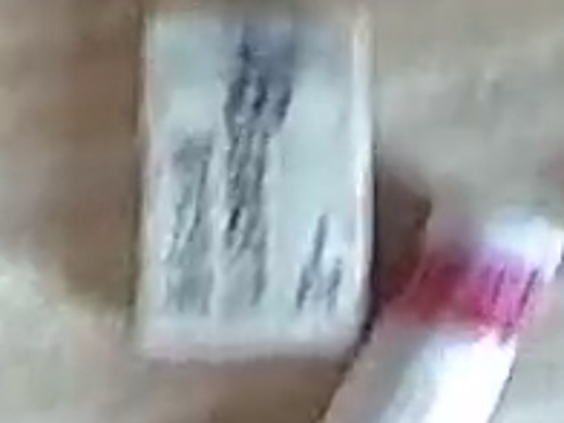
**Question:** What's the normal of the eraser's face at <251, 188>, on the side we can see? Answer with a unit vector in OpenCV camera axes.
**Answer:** (0.09, -0.07, -0.99)

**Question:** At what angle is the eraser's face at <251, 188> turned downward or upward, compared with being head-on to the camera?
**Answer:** 5 deg upward

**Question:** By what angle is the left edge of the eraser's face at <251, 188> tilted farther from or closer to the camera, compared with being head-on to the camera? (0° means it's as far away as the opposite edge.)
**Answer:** 5 deg closer to the camera

